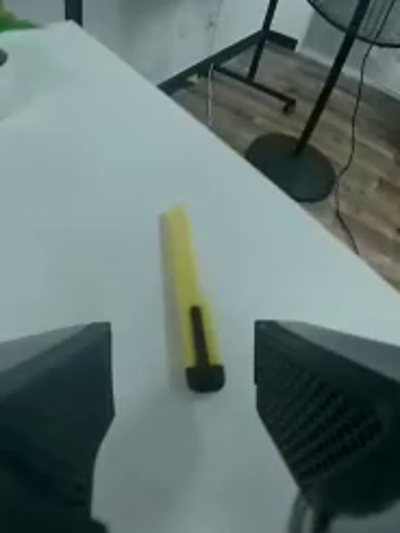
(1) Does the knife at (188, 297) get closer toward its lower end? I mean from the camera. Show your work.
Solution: Ends: lower (209, 392); upper (169, 208)
Axis, upper to lower (right, down, forward): x=0.21, y=0.81, z=-0.54
Result: yes
